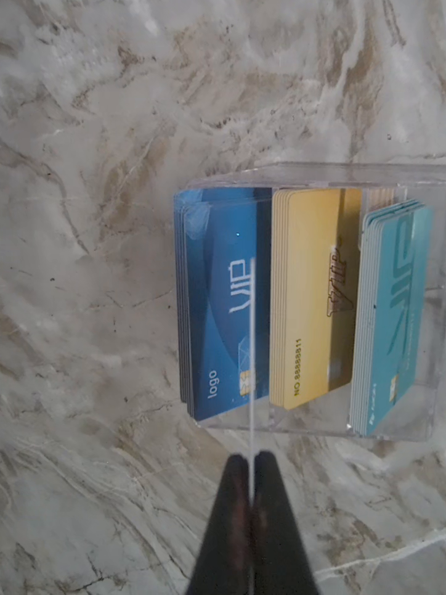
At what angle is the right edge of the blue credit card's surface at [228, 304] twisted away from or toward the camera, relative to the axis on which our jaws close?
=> away from the camera by 15°
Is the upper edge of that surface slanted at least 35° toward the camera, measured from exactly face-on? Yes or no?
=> no
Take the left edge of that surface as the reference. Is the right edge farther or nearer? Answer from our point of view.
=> farther
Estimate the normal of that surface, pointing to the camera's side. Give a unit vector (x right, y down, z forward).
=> (0.20, 0.38, -0.90)
